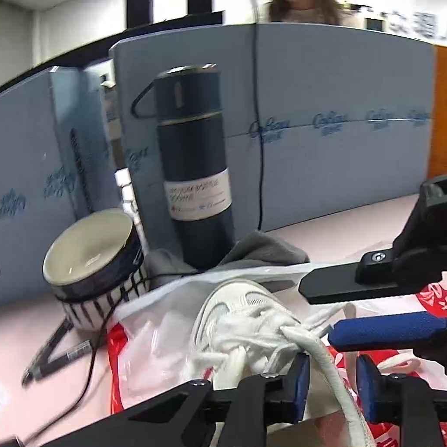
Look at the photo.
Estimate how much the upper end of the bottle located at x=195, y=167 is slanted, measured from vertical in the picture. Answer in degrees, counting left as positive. 7
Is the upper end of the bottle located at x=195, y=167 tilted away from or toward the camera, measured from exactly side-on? Toward the camera
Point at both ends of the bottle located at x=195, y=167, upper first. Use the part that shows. x=186, y=66 and x=213, y=268
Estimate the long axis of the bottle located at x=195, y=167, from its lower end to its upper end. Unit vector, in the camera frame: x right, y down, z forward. [-0.15, -0.91, -0.37]
